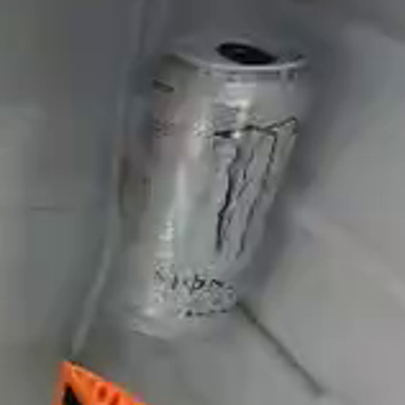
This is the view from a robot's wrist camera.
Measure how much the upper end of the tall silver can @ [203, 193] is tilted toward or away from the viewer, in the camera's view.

Toward the viewer by 24°.

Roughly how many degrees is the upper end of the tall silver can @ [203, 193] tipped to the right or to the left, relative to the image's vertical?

To the right by 18°.

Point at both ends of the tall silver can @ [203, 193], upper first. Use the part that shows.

[253, 37] and [156, 334]

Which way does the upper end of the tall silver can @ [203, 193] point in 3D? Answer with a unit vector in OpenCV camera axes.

x=0.24, y=-0.88, z=-0.40

